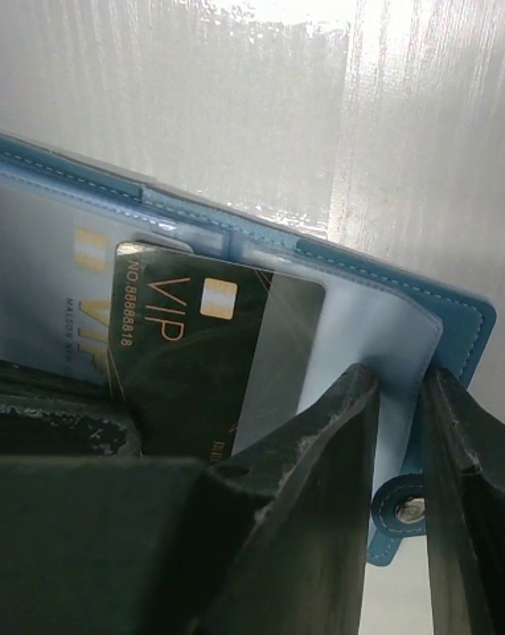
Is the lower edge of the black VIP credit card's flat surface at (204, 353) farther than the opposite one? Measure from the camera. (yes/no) yes
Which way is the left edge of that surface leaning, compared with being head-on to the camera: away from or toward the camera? away from the camera
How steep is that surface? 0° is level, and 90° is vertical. 9 deg
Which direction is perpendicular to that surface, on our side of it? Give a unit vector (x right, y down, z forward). [-0.15, 0.43, -0.89]
